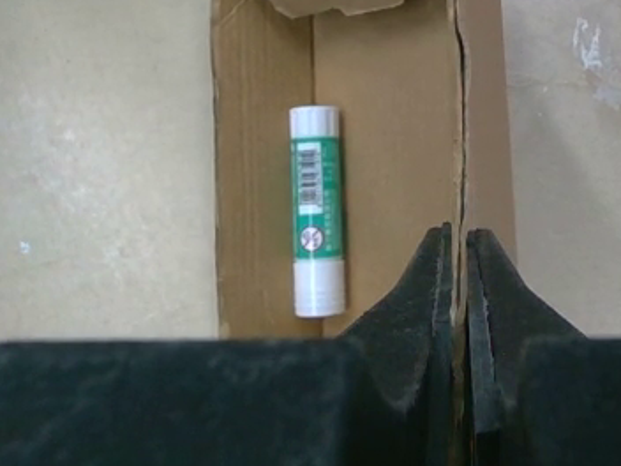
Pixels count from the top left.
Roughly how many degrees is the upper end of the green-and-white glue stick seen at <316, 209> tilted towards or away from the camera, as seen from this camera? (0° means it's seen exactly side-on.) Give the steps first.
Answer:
Ends: upper <311, 105>; lower <322, 317>
Axis, lower to upper (right, down, forward): [-0.06, -1.00, -0.02]
Result: 0°
